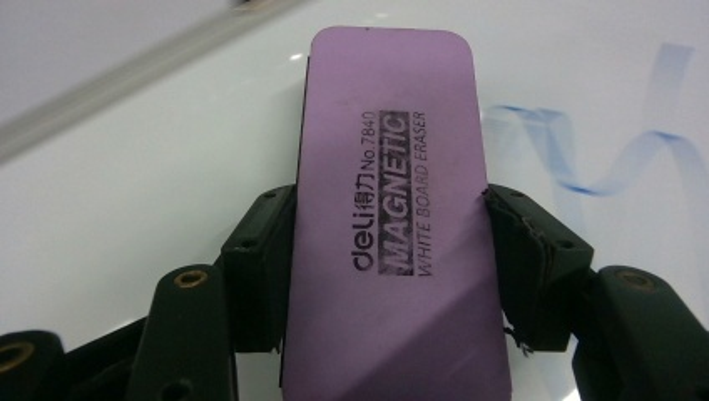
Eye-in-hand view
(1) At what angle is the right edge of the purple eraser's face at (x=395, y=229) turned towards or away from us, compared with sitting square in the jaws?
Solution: 3° away from us.
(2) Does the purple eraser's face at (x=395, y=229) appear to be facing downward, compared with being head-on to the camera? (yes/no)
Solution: No.
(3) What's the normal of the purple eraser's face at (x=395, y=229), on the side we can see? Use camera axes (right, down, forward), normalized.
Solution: (0.05, -0.32, -0.95)
